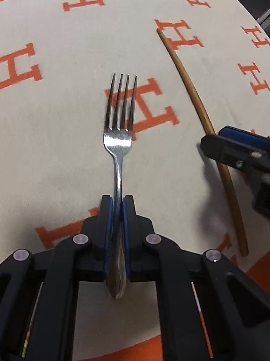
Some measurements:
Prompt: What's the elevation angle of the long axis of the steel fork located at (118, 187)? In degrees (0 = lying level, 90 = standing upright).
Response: 3 degrees

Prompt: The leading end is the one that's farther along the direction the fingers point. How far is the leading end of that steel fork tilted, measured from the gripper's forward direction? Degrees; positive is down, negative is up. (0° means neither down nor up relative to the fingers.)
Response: -58

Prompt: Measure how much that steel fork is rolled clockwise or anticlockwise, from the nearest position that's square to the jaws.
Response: 1 degree clockwise

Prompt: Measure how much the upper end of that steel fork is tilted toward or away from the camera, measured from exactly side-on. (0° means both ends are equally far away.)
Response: 7 degrees away

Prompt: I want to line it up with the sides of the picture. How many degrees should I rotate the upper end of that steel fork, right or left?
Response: turn it 1 degree left

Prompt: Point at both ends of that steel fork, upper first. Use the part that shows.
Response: (121, 73) and (116, 298)

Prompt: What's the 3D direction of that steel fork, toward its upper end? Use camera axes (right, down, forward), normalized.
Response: [0.00, -0.99, 0.13]

